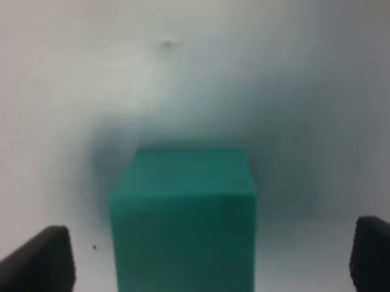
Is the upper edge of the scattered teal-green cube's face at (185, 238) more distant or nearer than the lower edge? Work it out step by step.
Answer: Normal (right, down, forward): x=0.03, y=0.26, z=-0.97
Result: nearer
